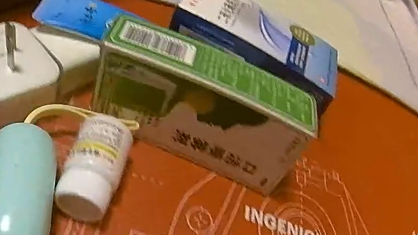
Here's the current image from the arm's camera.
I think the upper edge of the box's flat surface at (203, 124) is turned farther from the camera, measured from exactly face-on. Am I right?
No.
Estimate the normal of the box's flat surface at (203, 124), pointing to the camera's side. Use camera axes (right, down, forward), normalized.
x=-0.15, y=0.64, z=-0.75
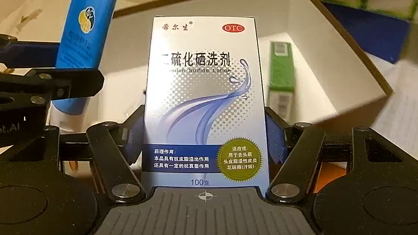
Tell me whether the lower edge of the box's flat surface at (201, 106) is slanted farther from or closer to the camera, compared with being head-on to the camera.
Closer.
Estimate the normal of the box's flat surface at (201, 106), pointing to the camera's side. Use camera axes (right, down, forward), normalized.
x=0.01, y=-0.27, z=-0.96
